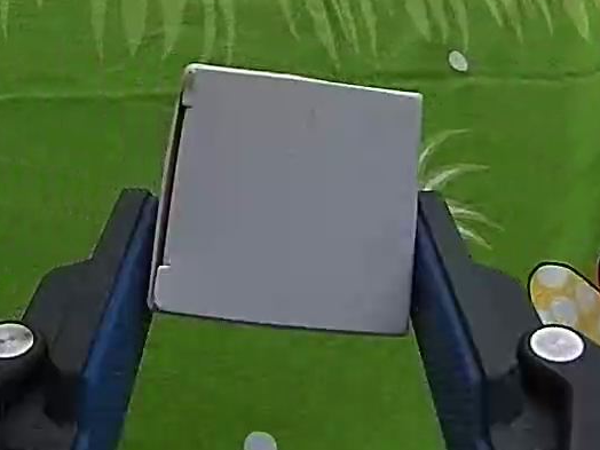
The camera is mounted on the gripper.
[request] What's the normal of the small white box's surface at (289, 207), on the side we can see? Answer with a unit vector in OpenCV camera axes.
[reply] (0.13, -0.14, -0.98)
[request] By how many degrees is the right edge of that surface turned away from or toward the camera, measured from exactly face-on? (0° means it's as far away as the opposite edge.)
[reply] away from the camera by 7°
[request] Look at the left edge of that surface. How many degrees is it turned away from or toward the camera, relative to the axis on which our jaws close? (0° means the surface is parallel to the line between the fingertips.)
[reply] toward the camera by 5°
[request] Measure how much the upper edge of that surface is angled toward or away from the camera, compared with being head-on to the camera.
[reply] away from the camera by 10°
